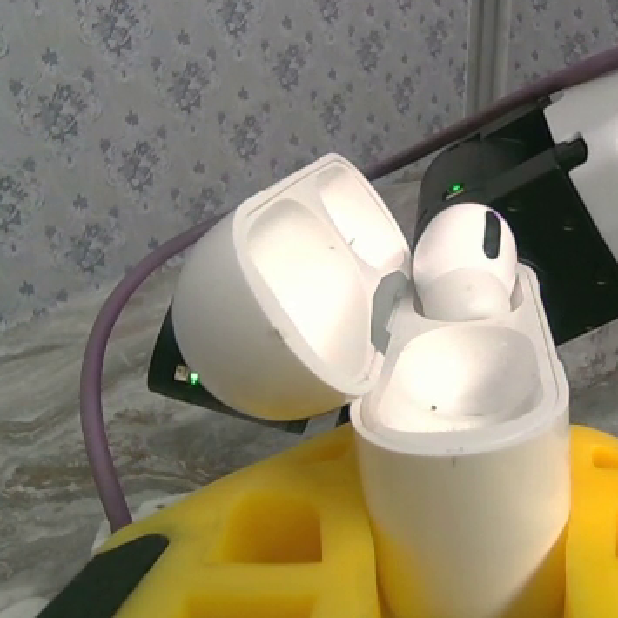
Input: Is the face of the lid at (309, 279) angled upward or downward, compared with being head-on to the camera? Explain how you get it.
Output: Normal (right, down, forward): x=0.79, y=-0.47, z=-0.39
Result: Upward.
